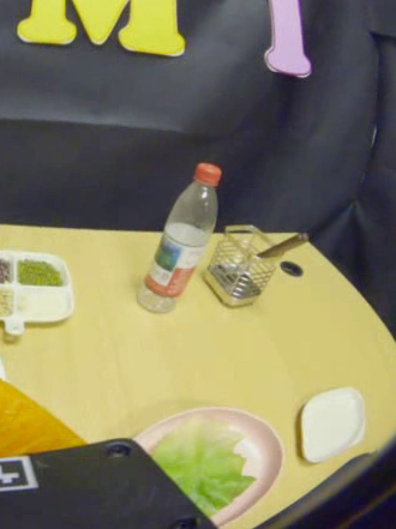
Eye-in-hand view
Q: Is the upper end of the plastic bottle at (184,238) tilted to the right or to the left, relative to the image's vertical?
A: Right
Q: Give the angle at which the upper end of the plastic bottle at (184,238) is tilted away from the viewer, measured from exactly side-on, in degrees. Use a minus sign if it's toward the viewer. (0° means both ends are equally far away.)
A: -19
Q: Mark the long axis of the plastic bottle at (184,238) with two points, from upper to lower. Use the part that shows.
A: (209,163) and (151,311)
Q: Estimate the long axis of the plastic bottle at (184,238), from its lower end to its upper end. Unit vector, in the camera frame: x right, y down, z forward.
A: x=0.35, y=-0.86, z=-0.37
